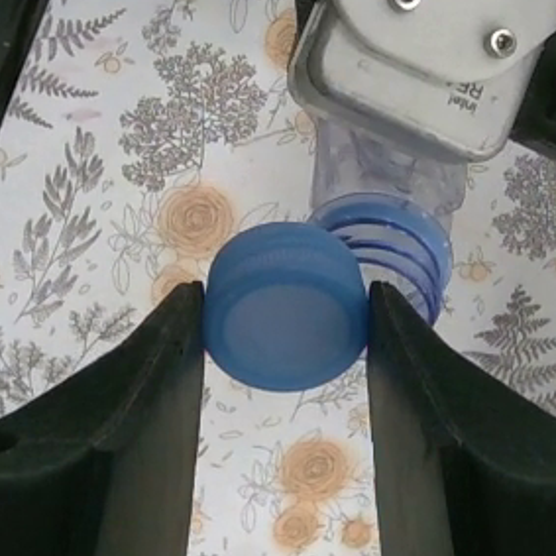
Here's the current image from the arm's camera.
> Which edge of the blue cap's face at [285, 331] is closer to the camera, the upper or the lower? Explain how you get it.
Normal (right, down, forward): x=0.01, y=0.60, z=-0.80
Result: Upper
